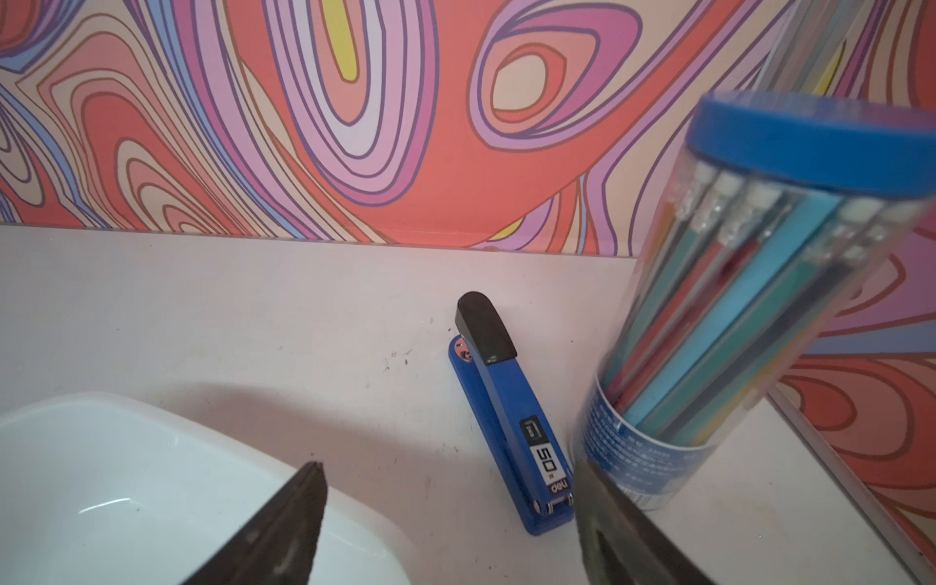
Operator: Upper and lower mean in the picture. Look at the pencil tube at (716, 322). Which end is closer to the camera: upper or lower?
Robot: Upper
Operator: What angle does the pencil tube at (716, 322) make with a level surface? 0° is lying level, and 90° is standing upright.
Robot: 83 degrees
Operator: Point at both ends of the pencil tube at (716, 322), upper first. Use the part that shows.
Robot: (829, 193) and (629, 422)
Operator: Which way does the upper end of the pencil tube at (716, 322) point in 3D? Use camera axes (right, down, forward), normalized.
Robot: x=0.11, y=-0.73, z=-0.67
